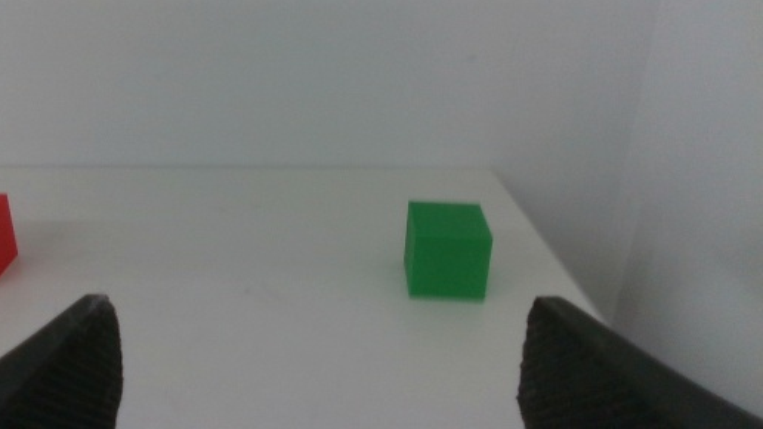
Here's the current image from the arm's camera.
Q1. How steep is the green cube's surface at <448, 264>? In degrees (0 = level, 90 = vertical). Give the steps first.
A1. Normal (right, down, forward): x=0.06, y=0.52, z=-0.85
Up: x=0.07, y=-0.89, z=-0.45
Result: 86 degrees

